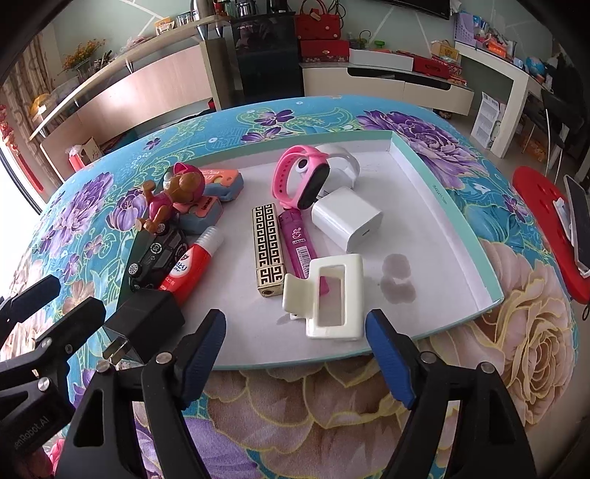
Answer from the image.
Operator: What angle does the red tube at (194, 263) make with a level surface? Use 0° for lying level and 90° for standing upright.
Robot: 2°
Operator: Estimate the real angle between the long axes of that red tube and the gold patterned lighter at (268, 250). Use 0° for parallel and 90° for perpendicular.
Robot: 32°
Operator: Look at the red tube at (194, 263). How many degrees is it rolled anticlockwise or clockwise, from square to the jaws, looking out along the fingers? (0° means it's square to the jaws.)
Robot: 32° clockwise
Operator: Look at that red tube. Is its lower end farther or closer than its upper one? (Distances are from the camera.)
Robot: closer
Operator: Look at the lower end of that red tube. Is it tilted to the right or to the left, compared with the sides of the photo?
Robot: to the left
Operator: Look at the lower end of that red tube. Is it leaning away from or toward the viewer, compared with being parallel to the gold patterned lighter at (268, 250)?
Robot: away from the viewer
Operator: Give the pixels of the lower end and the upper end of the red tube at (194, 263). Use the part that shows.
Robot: (170, 298) and (219, 228)
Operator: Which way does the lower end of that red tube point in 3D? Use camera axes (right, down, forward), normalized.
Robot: (-0.39, 0.74, -0.54)
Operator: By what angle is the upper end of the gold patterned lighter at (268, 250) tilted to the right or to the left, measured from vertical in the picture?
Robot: 6° to the left
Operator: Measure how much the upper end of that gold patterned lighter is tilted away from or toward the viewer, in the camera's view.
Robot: 38° away from the viewer
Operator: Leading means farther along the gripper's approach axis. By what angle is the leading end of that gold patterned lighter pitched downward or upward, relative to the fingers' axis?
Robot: 41° upward
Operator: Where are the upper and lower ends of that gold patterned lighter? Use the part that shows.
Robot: (264, 203) and (273, 296)
